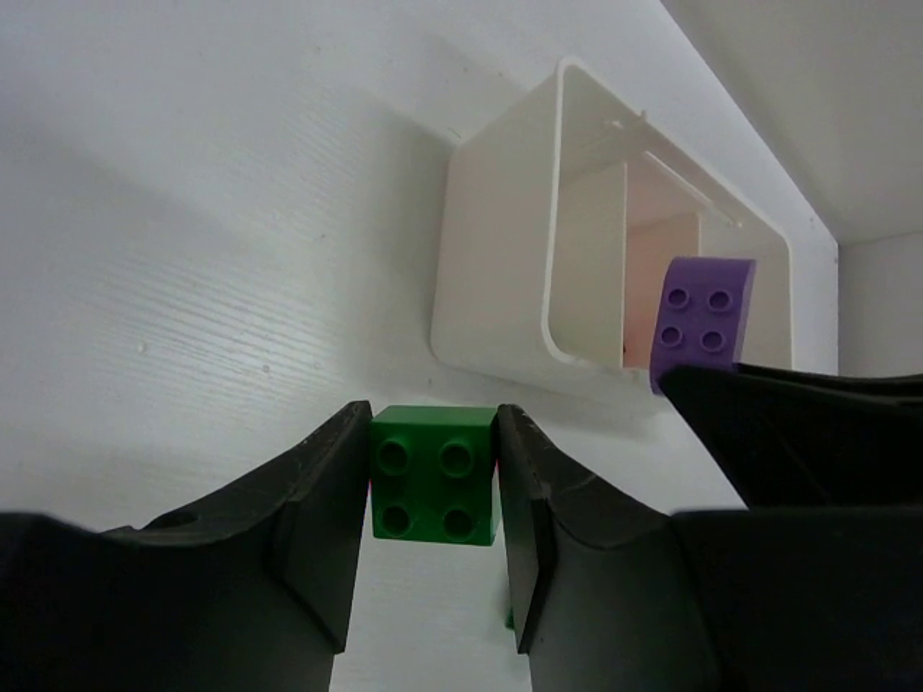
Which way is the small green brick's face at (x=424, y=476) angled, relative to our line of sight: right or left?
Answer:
left
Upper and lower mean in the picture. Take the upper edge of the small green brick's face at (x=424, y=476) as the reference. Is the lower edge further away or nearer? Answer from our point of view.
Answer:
further away
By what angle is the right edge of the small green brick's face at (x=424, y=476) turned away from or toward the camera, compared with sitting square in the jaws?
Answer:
toward by 9°
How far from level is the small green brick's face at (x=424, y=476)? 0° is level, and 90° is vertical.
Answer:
52°
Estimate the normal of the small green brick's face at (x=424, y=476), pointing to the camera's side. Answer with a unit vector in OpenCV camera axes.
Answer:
(-0.17, 0.10, -0.98)
